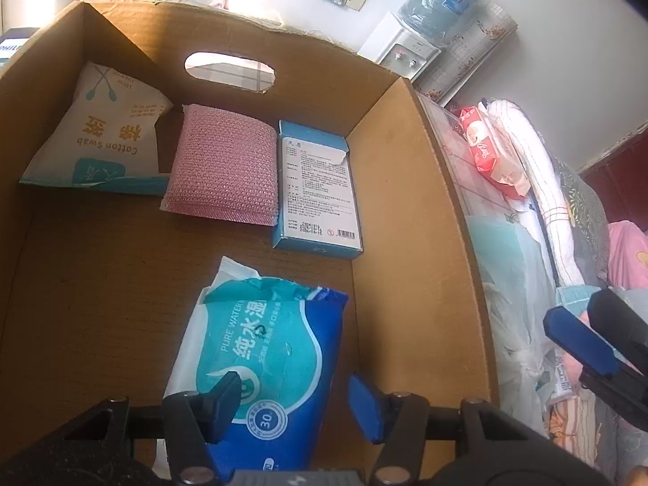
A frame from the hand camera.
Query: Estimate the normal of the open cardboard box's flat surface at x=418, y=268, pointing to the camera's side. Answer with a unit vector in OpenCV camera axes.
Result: [-0.86, -0.20, -0.47]
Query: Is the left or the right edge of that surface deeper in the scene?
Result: left
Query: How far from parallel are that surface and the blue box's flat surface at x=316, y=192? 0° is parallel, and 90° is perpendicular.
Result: 86°
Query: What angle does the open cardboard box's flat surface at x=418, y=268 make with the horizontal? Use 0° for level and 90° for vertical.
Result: 87°
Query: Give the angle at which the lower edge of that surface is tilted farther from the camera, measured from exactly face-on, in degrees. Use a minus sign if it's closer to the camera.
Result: -14
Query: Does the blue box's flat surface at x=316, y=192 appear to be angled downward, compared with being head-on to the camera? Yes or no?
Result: no
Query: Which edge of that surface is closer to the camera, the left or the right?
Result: left
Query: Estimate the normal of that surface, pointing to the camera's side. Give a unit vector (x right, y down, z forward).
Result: [0.44, -0.45, -0.78]
